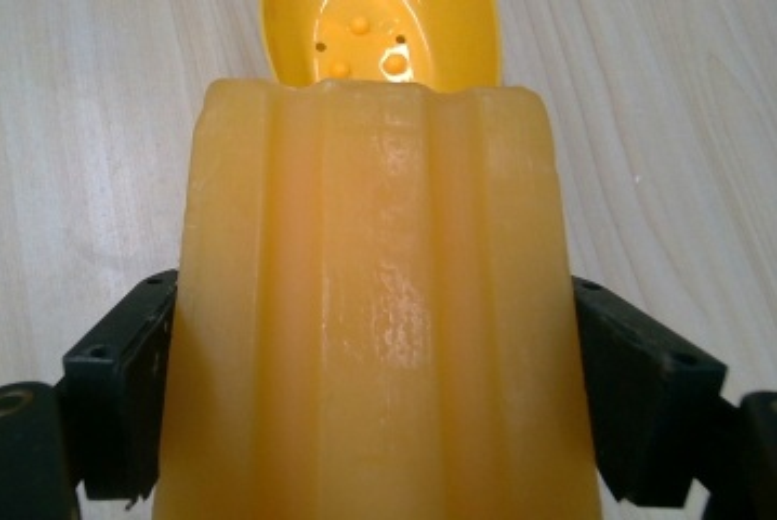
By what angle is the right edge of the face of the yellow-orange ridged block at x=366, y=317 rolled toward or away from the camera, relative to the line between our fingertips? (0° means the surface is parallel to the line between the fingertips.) 0°
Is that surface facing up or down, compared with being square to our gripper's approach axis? up
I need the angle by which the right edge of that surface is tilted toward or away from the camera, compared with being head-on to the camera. 6° away
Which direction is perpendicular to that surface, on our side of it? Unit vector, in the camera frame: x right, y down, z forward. x=0.15, y=-0.22, z=-0.96
